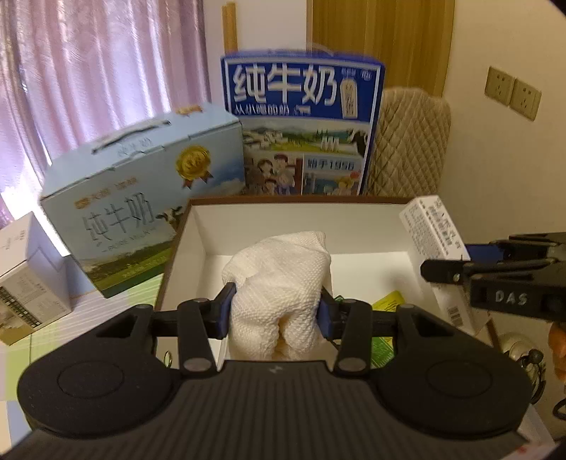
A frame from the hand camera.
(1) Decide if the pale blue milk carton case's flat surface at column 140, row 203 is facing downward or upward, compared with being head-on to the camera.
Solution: Down
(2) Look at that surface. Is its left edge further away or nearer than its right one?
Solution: Nearer
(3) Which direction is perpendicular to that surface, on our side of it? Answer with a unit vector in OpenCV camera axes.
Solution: (0.58, 0.59, -0.57)
